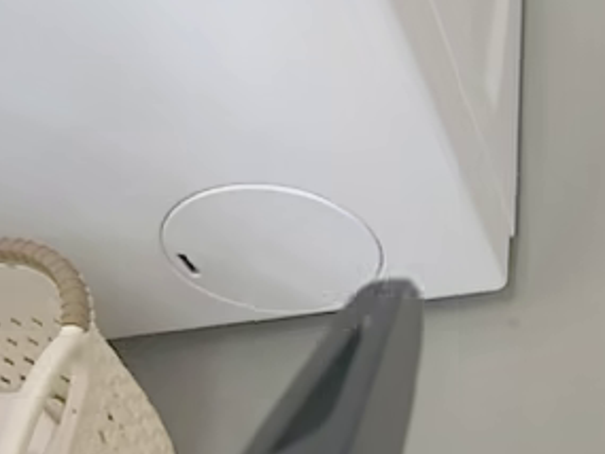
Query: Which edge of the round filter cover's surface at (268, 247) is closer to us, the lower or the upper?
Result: Upper.
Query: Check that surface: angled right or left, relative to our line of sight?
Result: Left.
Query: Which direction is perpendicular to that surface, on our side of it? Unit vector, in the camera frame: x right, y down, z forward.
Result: [-0.15, 0.80, -0.59]
